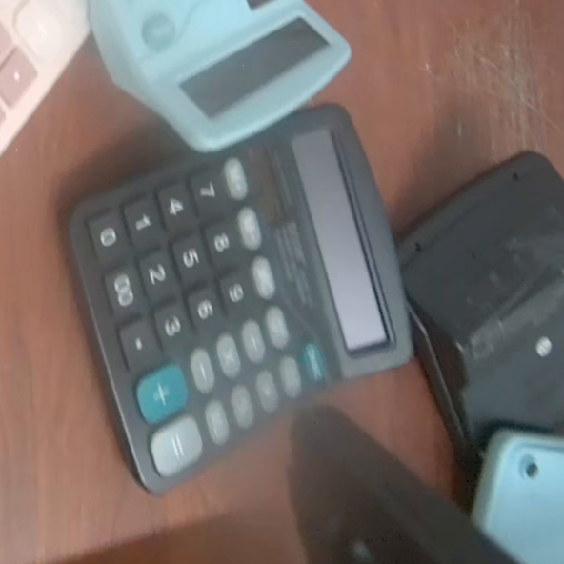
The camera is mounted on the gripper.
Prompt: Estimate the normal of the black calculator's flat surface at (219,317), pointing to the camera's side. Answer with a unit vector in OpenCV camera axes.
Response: [0.67, 0.16, -0.73]

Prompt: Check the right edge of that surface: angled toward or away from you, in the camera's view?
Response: away from me

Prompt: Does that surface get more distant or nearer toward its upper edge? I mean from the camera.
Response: nearer

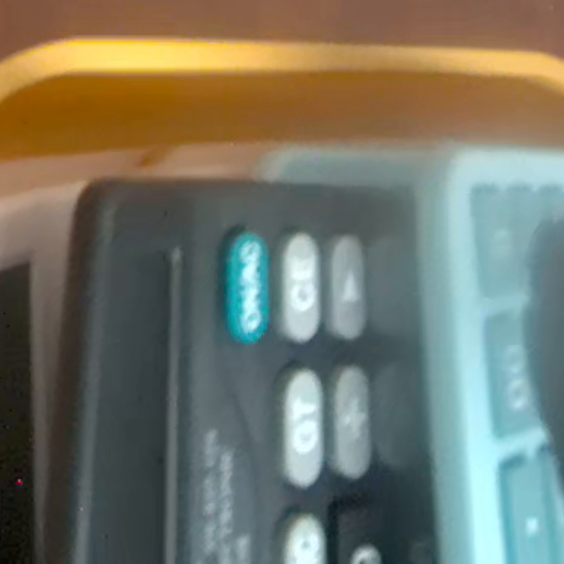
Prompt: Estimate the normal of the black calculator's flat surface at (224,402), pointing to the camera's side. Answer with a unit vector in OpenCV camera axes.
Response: [0.66, 0.04, -0.75]

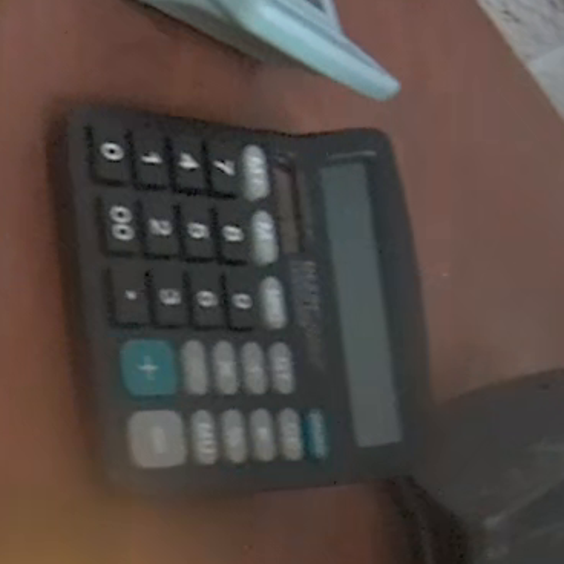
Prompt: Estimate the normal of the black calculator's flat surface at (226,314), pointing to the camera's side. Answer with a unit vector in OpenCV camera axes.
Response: [0.77, -0.31, -0.57]

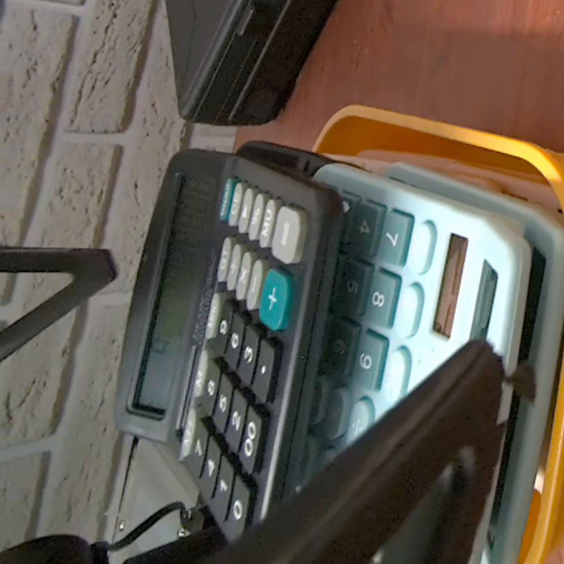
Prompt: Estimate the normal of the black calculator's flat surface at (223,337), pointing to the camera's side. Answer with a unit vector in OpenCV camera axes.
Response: [-0.95, 0.03, -0.31]

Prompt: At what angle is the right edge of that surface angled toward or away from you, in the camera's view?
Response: 75 degrees toward me

